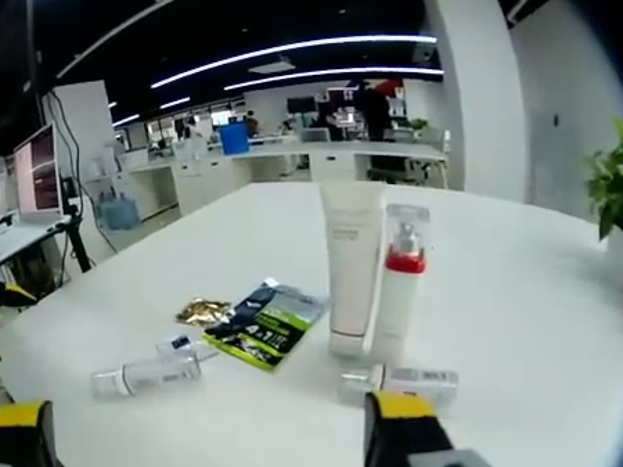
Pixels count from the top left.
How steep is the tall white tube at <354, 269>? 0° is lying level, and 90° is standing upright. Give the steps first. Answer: Ends: upper <355, 182>; lower <345, 355>
Axis, lower to upper (right, down, forward): (-0.03, -0.95, -0.31)
Up: (-0.04, -0.93, -0.36)
Result: 87 deg
